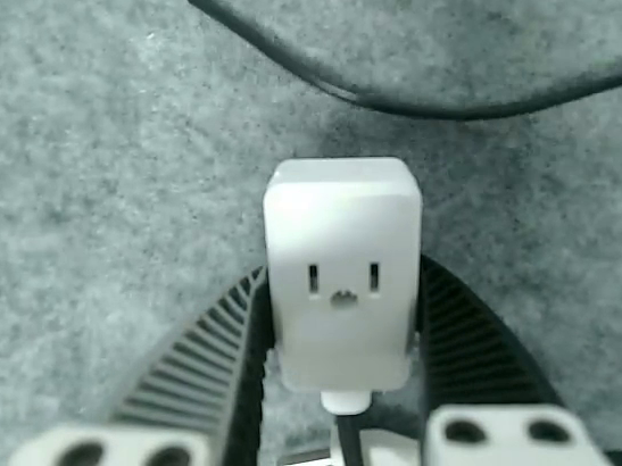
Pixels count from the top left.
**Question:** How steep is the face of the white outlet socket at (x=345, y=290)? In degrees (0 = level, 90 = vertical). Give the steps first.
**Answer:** Normal (right, down, forward): x=-0.07, y=0.39, z=-0.92
Up: x=-0.04, y=0.09, z=-1.00
Result: 18 degrees

